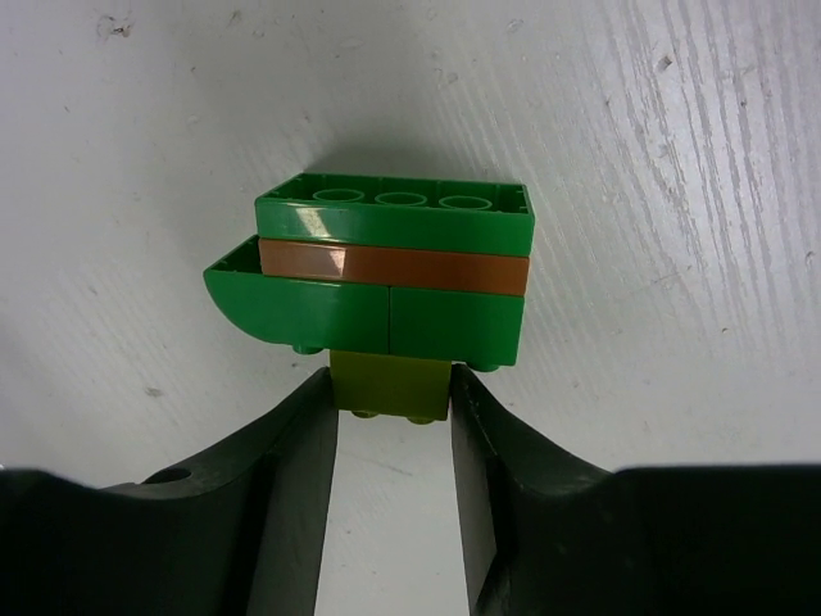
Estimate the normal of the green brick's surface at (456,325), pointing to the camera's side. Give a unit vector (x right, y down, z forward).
[-0.11, 0.42, -0.90]

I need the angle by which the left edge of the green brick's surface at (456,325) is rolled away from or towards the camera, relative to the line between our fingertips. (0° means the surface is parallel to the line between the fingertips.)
away from the camera by 6 degrees

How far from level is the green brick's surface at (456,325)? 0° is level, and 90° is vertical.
3 degrees

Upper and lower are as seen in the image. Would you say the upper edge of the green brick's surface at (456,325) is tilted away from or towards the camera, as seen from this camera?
towards the camera

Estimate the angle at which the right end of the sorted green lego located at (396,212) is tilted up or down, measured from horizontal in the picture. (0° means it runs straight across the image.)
down by 5 degrees

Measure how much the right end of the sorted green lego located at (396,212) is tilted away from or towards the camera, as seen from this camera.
towards the camera by 12 degrees

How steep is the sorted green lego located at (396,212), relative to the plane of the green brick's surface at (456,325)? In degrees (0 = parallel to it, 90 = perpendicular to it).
4 degrees

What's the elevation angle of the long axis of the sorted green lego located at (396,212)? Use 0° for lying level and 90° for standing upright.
2 degrees

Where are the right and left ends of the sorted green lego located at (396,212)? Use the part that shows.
(534,225) and (255,199)

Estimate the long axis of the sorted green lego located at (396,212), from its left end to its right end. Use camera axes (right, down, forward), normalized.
[0.98, 0.12, -0.15]

